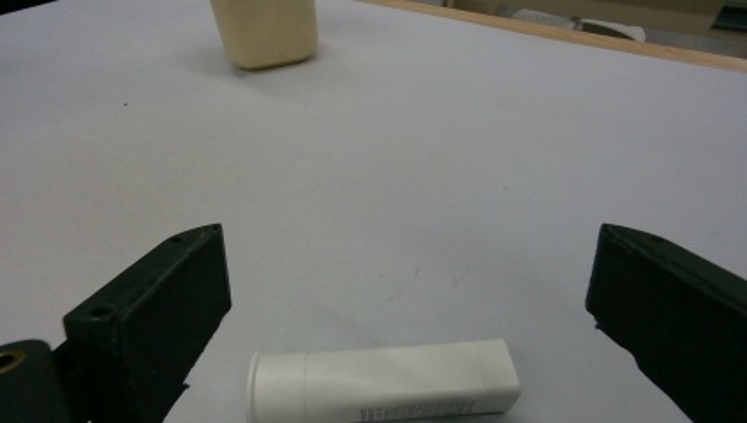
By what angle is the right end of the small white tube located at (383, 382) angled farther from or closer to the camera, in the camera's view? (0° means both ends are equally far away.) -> farther from the camera by 4°
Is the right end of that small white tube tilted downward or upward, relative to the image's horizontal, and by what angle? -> 0°
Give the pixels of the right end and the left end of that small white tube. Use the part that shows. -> (519, 380) and (248, 382)
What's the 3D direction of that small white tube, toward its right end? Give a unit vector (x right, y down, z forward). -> [1.00, 0.01, 0.04]
